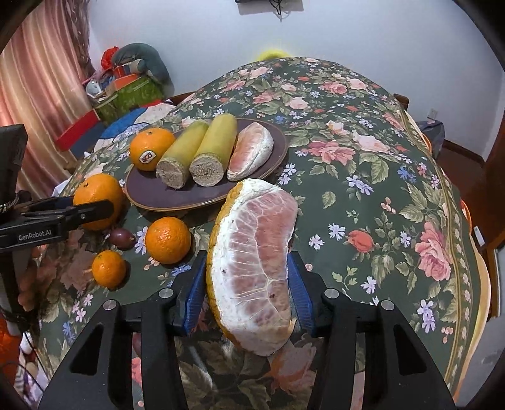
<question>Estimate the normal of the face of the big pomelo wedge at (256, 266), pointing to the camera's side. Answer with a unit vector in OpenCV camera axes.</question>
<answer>(0.36, -0.53, -0.77)</answer>
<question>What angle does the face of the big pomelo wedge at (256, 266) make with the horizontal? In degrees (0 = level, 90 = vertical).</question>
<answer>29°.</answer>
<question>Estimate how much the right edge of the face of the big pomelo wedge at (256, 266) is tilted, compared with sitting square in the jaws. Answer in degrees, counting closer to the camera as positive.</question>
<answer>-19</answer>
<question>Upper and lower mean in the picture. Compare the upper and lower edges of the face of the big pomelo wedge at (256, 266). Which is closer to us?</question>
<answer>Lower.</answer>
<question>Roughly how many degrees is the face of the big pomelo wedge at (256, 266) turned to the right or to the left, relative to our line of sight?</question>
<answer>Right by 23°.</answer>
